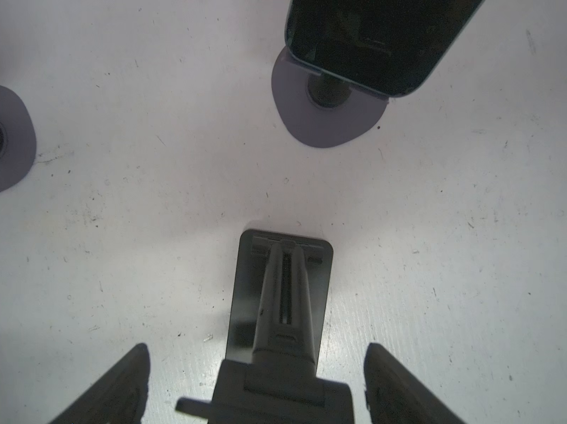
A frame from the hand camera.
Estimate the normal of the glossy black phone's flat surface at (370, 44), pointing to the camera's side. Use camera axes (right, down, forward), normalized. (-0.19, 0.76, -0.62)
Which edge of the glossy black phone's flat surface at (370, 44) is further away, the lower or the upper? The lower edge
